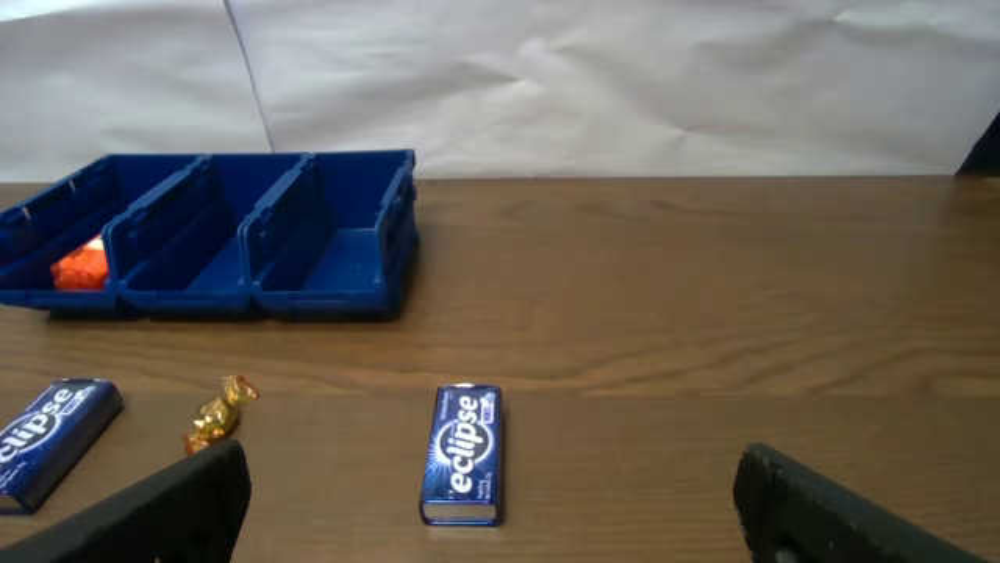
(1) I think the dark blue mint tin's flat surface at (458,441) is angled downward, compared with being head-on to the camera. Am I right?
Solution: Nope
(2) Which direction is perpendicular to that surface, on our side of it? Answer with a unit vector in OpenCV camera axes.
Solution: x=-0.01, y=-0.81, z=-0.59
